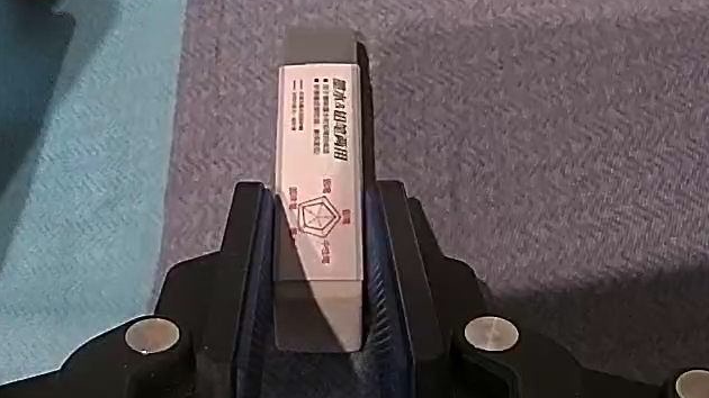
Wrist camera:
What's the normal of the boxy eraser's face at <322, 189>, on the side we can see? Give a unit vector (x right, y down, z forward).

x=-0.04, y=-0.32, z=-0.95

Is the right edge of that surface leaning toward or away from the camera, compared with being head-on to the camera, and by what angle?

5 deg toward

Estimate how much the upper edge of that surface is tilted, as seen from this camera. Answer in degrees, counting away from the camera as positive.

20

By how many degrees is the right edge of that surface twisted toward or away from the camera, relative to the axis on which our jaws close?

5 deg toward

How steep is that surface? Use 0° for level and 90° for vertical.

10 deg

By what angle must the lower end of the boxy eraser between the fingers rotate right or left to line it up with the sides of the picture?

turn it 1 deg right

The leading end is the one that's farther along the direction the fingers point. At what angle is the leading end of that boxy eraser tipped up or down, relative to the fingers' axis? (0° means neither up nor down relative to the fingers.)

43 deg up

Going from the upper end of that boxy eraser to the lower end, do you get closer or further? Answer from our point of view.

closer

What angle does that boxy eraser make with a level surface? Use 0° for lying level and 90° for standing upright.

1 deg

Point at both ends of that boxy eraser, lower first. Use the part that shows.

<317, 352> and <321, 31>

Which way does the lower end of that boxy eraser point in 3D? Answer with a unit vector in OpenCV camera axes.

x=0.01, y=0.95, z=-0.31

